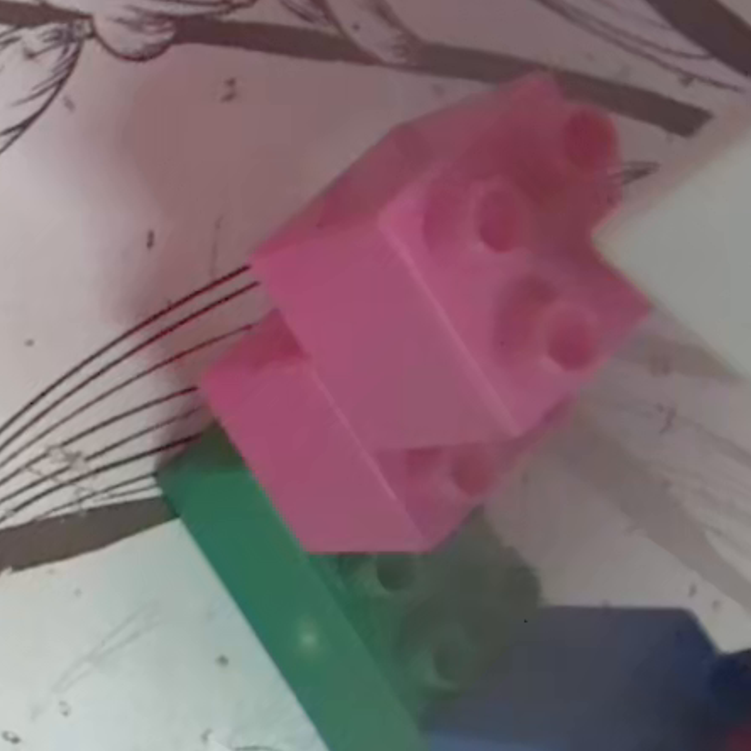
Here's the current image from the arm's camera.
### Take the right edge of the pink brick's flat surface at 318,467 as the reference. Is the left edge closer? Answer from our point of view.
Nope

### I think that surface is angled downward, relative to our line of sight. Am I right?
Yep

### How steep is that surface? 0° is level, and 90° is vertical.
86 deg

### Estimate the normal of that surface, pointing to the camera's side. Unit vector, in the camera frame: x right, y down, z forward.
(-0.44, 0.54, -0.72)

